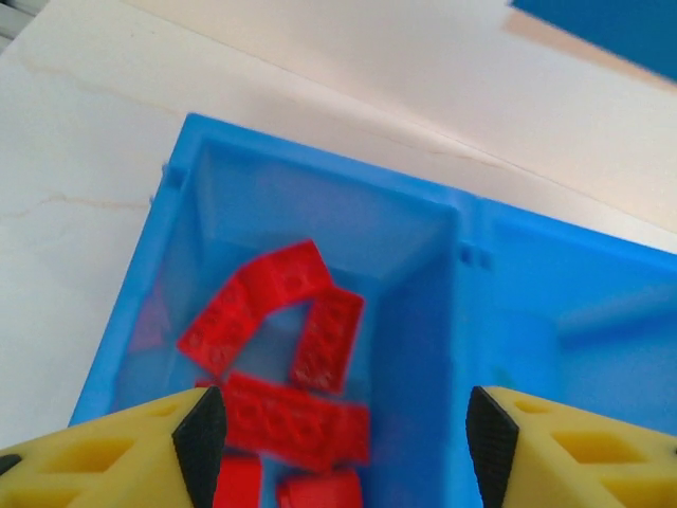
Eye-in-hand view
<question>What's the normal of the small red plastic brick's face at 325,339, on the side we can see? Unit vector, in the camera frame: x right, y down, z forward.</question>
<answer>x=0.26, y=-0.33, z=-0.91</answer>
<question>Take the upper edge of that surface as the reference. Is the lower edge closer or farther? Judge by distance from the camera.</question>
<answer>Closer.</answer>
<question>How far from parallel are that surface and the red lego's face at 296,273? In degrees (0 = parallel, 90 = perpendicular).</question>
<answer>3°.</answer>
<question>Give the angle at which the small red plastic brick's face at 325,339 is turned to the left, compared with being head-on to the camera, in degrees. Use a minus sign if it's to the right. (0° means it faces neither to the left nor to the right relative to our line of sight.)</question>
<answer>-14</answer>
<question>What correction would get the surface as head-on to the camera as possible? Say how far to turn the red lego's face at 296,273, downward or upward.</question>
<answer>Turn it 13° downward.</answer>
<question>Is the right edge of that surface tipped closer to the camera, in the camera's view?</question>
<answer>No.</answer>
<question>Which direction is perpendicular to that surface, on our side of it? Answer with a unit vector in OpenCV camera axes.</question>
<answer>x=0.27, y=-0.27, z=-0.92</answer>
